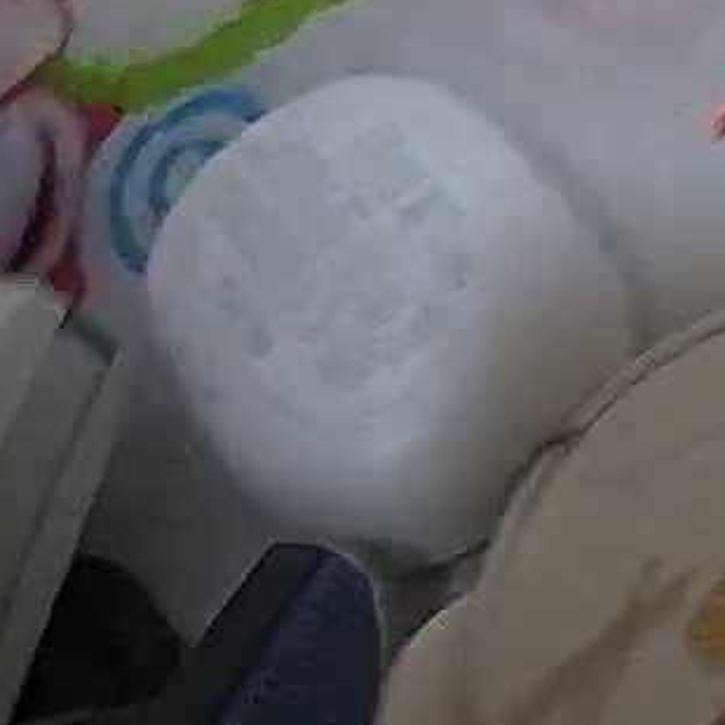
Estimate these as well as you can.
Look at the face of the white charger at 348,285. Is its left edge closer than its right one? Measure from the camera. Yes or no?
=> No.
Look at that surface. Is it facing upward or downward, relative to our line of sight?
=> Up.
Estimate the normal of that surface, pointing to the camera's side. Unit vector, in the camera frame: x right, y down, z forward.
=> x=-0.37, y=-0.47, z=-0.80
